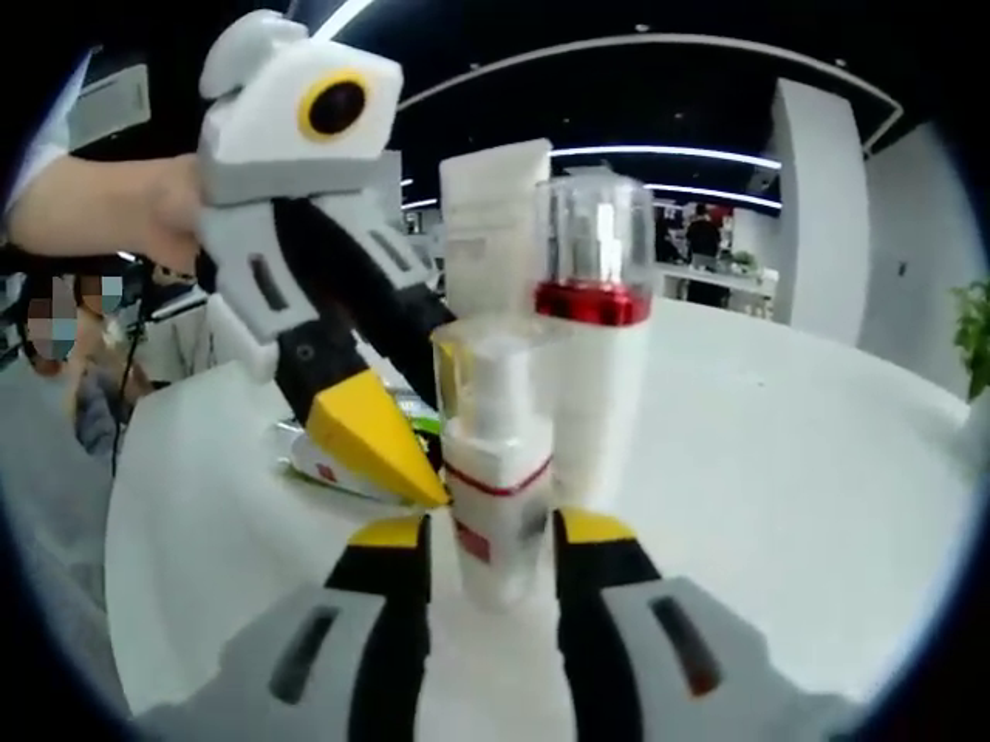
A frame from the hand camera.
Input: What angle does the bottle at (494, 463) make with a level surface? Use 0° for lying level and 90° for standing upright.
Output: 84 deg.
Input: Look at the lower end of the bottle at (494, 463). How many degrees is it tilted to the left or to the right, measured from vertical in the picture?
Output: Right by 3 deg.
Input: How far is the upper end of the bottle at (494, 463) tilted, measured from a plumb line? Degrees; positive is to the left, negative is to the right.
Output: 1
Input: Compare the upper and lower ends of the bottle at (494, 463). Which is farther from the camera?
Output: Lower.
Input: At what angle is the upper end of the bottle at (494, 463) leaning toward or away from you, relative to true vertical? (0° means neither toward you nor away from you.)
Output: Away by 5 deg.
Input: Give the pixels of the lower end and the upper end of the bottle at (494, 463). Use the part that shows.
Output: (502, 609) and (486, 315)
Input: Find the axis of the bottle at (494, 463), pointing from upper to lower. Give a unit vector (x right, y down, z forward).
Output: [0.05, 0.95, 0.30]
